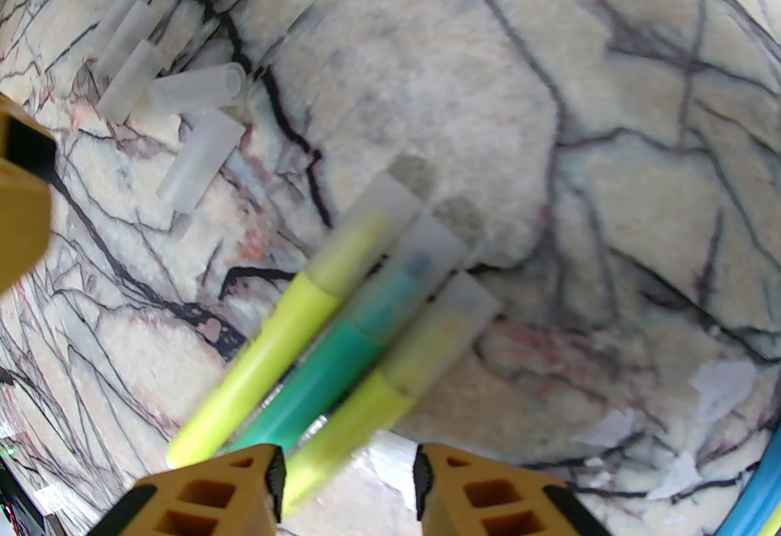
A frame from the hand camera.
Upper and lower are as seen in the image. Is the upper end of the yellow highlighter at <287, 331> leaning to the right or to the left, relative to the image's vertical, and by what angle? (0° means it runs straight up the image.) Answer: to the right by 39°
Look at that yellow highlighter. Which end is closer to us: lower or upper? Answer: the upper end
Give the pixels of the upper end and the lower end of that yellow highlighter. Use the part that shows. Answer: <402, 185> and <174, 470>
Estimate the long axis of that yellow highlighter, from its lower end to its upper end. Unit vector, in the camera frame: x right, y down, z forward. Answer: x=0.62, y=-0.77, z=-0.12
